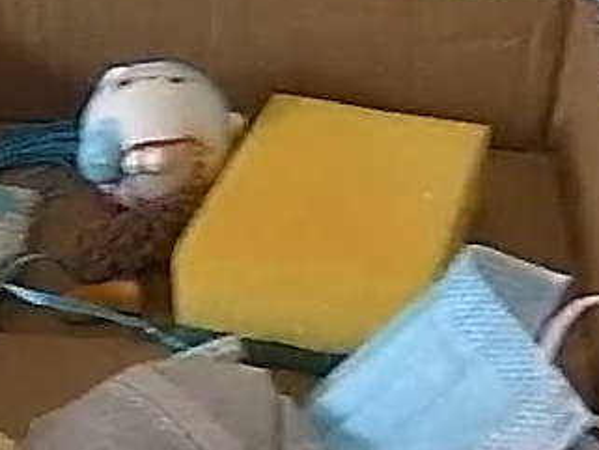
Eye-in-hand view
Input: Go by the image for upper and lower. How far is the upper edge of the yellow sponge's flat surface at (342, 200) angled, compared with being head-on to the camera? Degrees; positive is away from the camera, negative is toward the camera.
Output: 56
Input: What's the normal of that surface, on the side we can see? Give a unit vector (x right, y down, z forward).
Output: [0.00, -0.82, -0.57]
